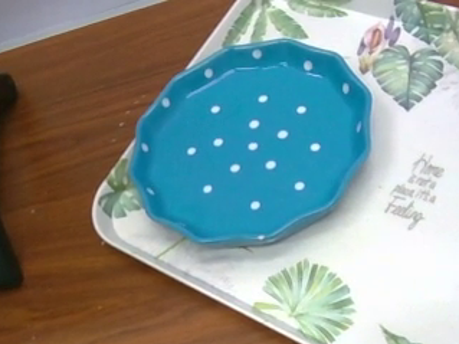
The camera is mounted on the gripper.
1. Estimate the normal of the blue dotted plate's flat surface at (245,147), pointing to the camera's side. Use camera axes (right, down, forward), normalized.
(-0.25, -0.59, -0.77)
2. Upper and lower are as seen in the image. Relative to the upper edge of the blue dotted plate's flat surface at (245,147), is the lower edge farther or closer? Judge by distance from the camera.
Closer.
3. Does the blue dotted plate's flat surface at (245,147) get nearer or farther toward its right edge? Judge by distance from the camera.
Nearer.
